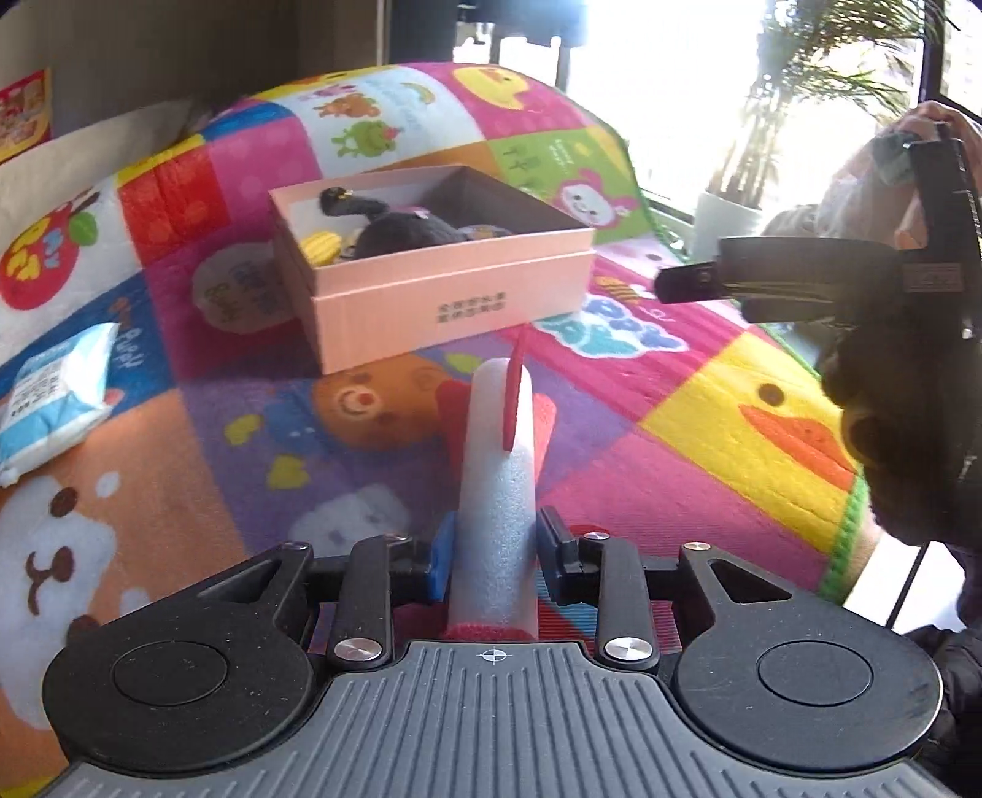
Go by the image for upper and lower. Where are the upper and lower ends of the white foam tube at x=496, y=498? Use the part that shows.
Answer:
x=493, y=358 and x=498, y=636
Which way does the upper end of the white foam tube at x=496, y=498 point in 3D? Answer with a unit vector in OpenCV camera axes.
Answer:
[-0.01, -0.63, 0.77]
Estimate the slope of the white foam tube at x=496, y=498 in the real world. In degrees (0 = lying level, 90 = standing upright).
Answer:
0°
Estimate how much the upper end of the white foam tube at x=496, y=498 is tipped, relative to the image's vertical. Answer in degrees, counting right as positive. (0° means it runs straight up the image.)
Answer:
-1
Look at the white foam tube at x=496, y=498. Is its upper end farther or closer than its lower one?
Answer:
farther
